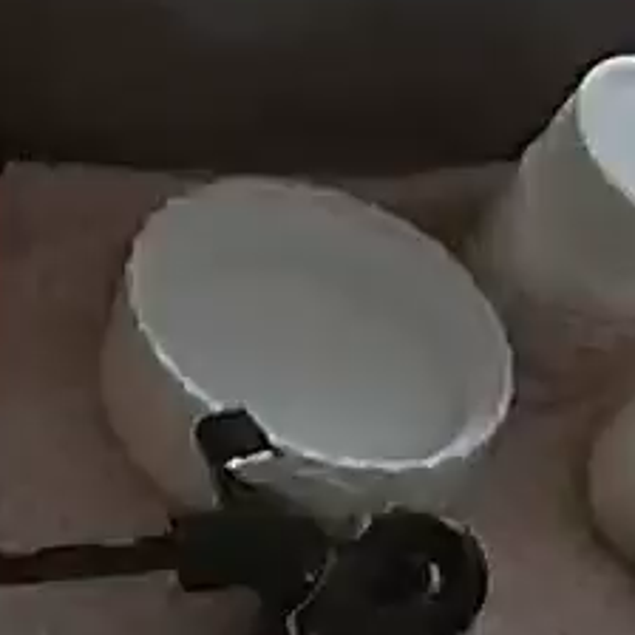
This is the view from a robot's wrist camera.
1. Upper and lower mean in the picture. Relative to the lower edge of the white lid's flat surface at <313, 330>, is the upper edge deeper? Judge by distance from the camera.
Yes.
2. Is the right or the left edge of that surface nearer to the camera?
Left.
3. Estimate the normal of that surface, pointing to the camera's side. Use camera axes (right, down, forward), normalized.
(0.25, -0.68, -0.69)
